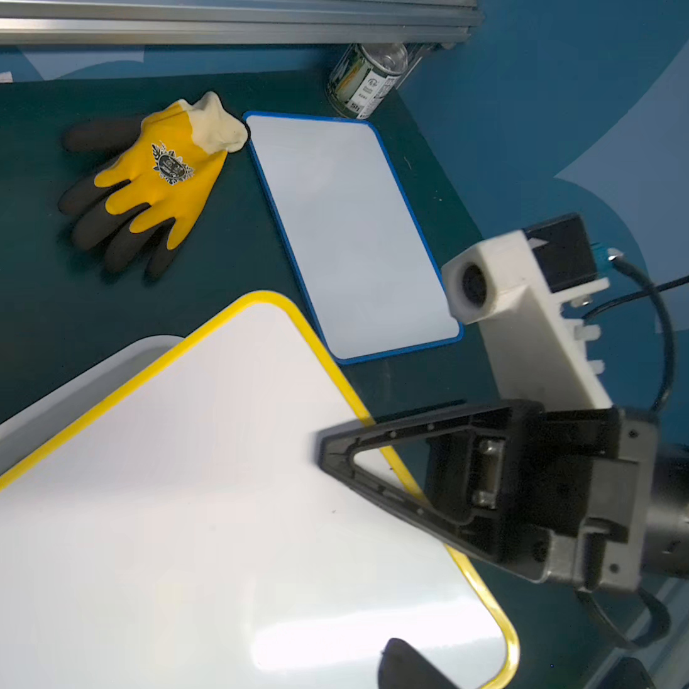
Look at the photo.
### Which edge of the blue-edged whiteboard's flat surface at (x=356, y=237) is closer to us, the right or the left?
Left.

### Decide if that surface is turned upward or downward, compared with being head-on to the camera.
Up.

